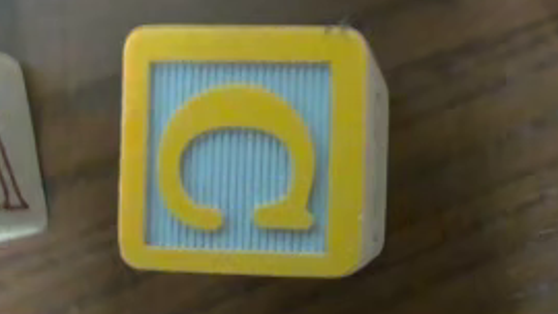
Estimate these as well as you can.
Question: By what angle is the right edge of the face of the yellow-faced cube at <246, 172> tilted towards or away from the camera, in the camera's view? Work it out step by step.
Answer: Normal (right, down, forward): (-0.24, -0.07, -0.97)
Result: Towards the camera by 17°.

